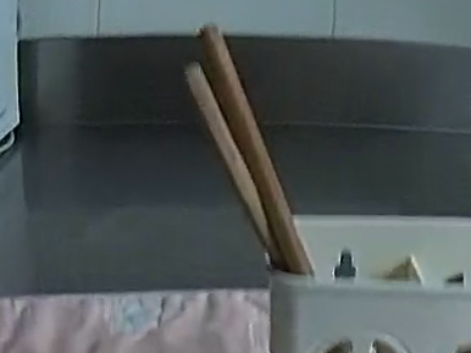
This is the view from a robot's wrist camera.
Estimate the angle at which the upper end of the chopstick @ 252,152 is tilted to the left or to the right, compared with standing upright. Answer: 22° to the left
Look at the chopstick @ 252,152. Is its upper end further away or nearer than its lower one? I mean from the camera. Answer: nearer
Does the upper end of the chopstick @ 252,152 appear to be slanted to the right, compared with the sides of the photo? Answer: no
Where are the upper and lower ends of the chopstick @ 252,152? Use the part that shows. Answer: 205,26 and 303,278
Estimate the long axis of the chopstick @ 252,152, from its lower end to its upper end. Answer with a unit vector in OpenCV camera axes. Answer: (-0.37, -0.85, -0.39)
